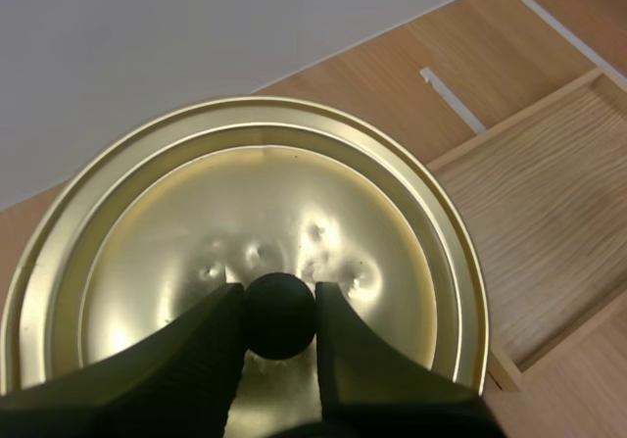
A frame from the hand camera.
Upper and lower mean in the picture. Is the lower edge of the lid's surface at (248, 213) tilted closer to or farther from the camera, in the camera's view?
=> closer to the camera
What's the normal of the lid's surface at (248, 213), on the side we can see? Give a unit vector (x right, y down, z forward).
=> [0.12, -0.18, -0.98]
